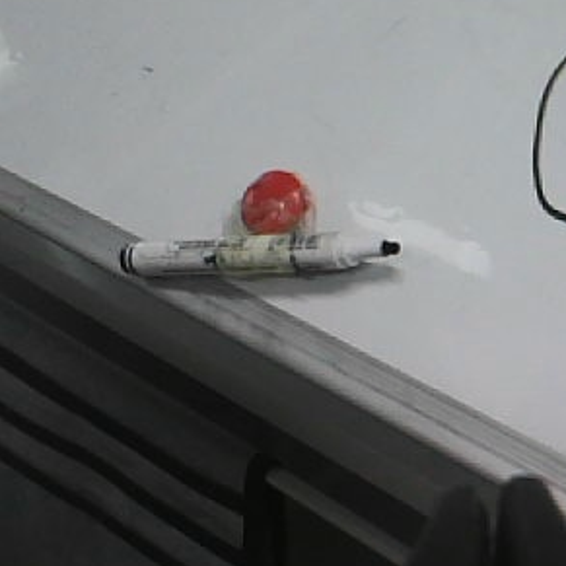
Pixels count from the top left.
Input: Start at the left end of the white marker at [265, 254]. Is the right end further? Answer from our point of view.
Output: No
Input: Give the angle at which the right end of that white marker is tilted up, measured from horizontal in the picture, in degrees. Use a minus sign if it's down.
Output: 3
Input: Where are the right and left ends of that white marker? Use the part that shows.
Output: [399, 247] and [119, 262]
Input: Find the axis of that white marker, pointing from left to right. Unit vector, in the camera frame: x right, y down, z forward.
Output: x=0.80, y=-0.03, z=-0.59
